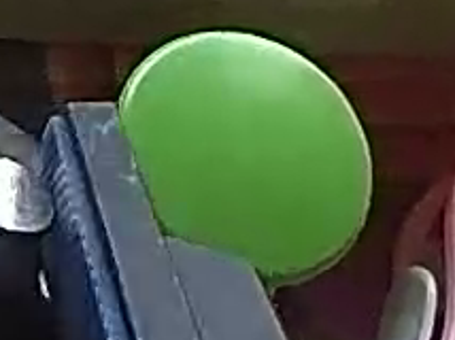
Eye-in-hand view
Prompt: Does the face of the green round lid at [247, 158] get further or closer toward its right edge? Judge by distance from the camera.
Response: Further

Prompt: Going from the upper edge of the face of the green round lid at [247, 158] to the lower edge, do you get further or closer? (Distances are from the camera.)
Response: Closer

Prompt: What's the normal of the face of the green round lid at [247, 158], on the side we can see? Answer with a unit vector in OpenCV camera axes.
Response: (0.38, -0.44, -0.81)

